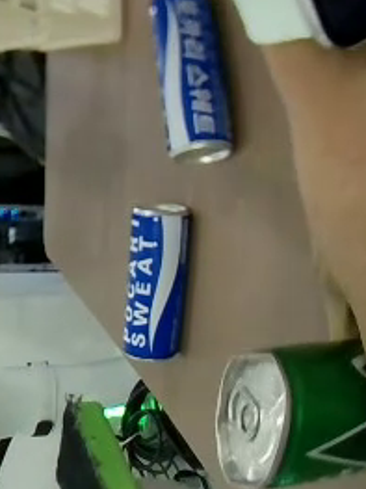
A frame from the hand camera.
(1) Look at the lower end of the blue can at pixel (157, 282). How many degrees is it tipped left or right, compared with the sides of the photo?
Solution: left by 4°
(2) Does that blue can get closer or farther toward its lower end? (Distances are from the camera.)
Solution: farther
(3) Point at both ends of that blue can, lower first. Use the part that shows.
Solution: (151, 359) and (161, 204)
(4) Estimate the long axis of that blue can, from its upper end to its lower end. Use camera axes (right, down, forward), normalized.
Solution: [-0.05, 0.99, 0.12]
